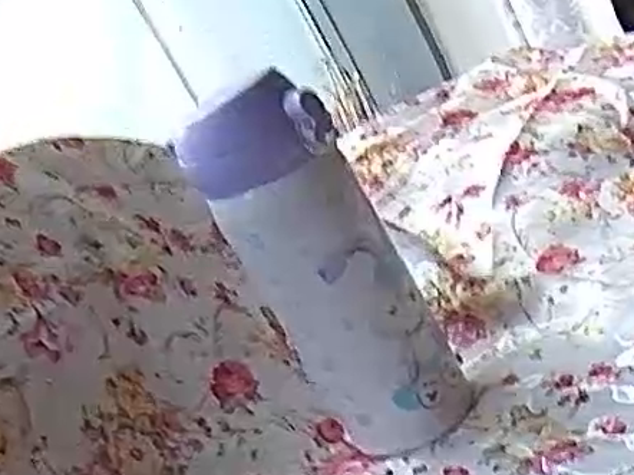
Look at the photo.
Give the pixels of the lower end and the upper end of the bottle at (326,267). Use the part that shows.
(418,450) and (229,89)
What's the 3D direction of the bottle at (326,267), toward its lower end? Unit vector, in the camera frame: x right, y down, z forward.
x=0.42, y=0.85, z=0.30
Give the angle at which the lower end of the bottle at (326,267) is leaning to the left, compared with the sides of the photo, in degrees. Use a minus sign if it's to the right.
-28
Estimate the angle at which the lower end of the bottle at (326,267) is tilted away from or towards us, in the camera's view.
away by 20 degrees
